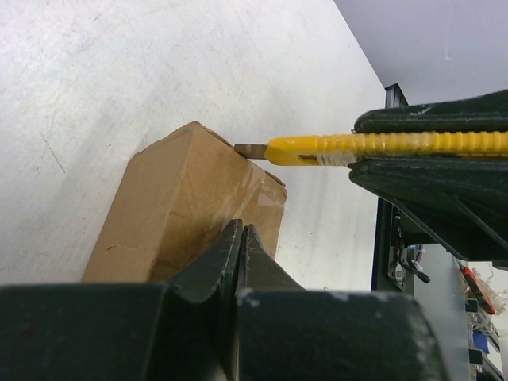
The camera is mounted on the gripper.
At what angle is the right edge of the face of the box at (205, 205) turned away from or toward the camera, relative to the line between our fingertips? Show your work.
Normal (right, down, forward): (0.72, -0.11, -0.69)
Line between the fingertips: (1.00, 0.01, -0.01)
Result: 46 degrees away from the camera
